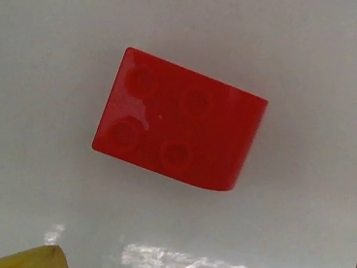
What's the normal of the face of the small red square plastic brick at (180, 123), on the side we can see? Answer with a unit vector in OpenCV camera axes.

[0.06, 0.17, -0.98]

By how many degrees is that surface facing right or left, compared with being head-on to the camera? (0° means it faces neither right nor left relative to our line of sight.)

4 degrees right.

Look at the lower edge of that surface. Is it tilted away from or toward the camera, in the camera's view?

Away.

